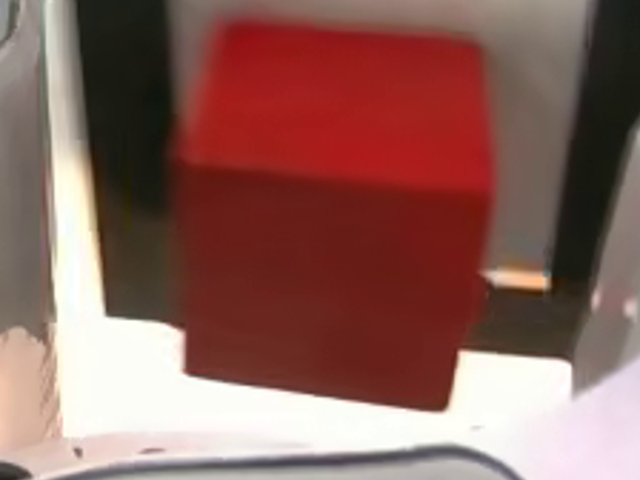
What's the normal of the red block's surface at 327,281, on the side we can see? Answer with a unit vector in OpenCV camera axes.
(-0.06, 0.64, -0.77)
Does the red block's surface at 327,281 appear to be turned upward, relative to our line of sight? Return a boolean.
false
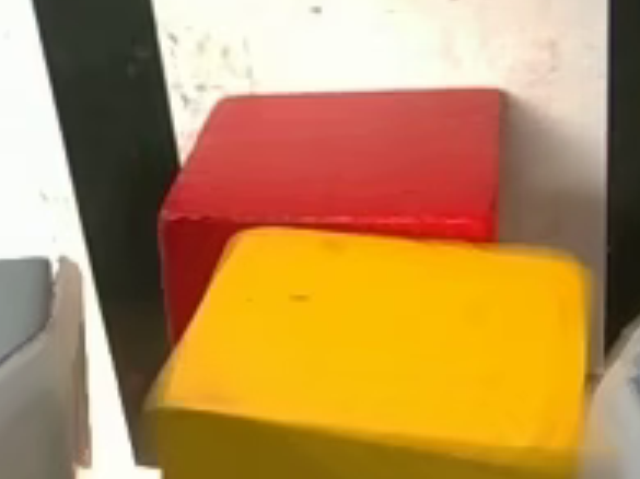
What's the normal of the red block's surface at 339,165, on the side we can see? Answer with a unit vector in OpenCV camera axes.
(-0.05, -0.87, -0.48)
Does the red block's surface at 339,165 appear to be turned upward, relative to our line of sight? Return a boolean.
true
